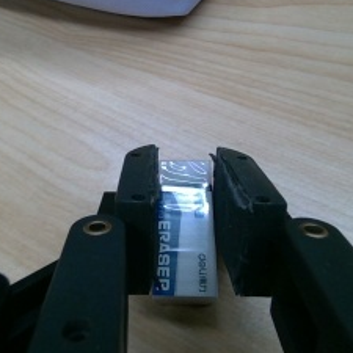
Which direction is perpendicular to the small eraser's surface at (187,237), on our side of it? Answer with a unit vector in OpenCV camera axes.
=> x=0.06, y=-0.56, z=-0.83
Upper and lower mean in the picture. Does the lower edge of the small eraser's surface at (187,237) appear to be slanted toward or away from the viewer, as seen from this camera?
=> toward
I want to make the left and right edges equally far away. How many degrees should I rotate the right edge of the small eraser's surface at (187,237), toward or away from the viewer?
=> turn it 6 degrees toward the viewer
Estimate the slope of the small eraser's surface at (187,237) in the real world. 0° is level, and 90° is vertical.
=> 6 degrees
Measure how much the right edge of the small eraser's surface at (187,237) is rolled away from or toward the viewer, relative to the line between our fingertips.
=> 1 degree away
